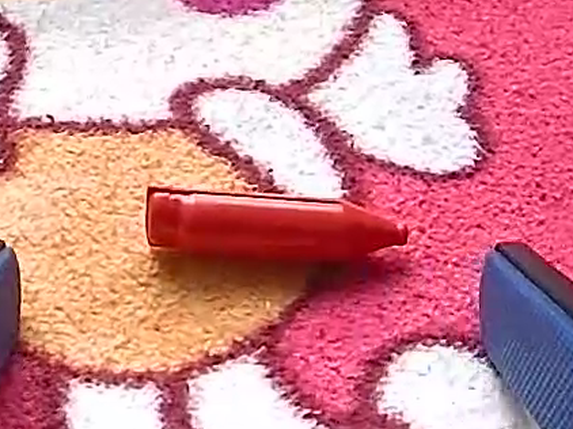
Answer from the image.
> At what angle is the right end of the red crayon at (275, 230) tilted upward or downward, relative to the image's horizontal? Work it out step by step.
Ends: right (409, 236); left (142, 221)
Result: 3° down
